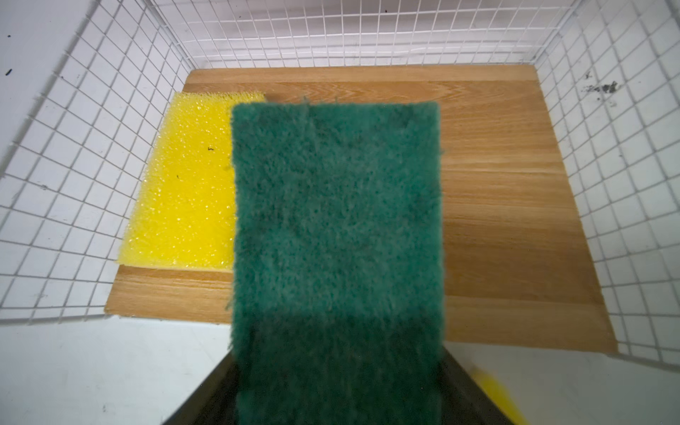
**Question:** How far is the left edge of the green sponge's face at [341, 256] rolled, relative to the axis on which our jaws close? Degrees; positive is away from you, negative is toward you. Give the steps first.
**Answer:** Normal (right, down, forward): x=-0.01, y=-0.06, z=-1.00
Line between the fingertips: x=1.00, y=0.00, z=0.01
Result: 1

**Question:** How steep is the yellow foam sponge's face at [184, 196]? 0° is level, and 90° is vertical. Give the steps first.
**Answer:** Normal (right, down, forward): x=-0.03, y=-0.32, z=-0.95
Up: x=-0.06, y=-0.34, z=-0.94
Result: 2°.

